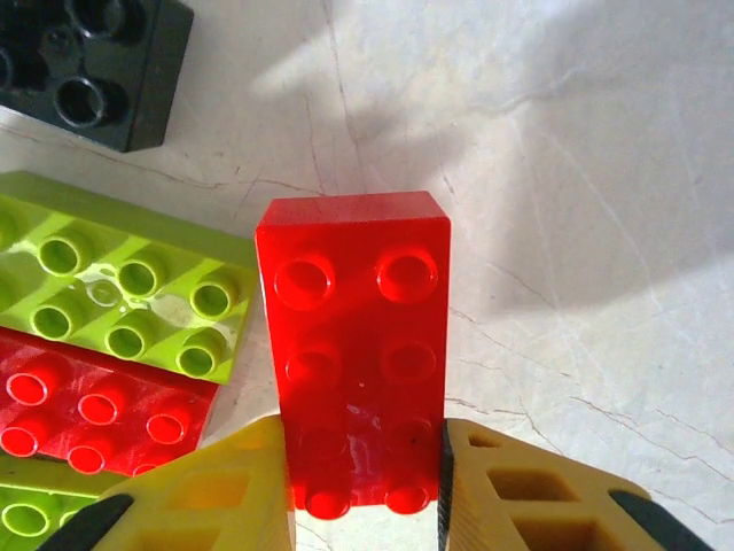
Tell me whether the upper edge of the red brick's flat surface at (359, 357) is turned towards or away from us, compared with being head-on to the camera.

Towards.

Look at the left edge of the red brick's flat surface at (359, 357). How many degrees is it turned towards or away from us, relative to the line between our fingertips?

Towards by 2°.

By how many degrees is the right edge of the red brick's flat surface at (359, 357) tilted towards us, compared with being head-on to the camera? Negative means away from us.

-2

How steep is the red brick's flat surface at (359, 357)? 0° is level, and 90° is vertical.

0°.

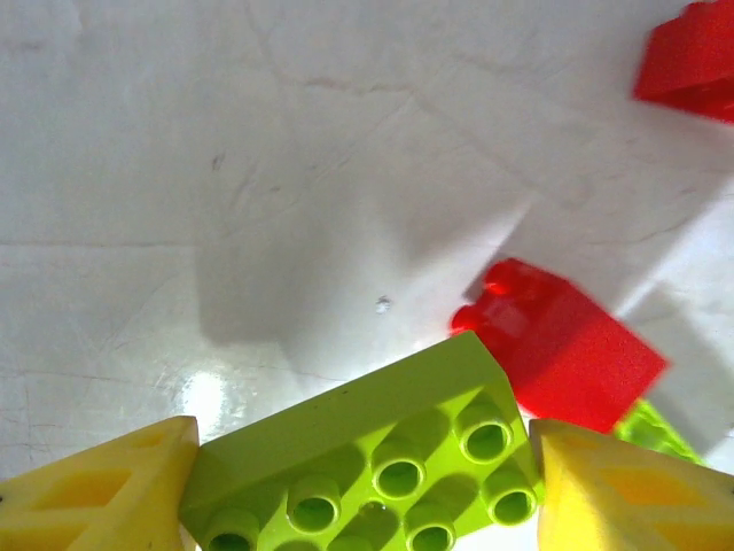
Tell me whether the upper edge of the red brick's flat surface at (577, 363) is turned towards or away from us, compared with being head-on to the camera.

Towards.

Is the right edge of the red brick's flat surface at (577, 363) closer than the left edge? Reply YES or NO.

NO

